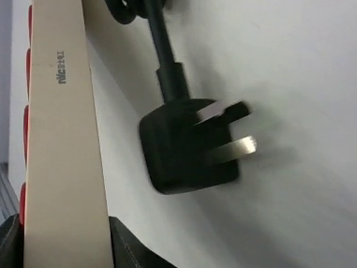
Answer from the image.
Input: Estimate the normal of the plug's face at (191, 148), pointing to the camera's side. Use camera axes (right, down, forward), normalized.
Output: [0.38, -0.13, -0.92]
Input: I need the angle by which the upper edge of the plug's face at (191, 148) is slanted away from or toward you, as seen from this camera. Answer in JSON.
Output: {"direction": "away", "degrees": 6}
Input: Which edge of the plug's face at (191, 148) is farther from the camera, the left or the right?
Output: The right edge.
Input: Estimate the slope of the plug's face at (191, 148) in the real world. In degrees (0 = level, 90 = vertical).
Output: 75°.
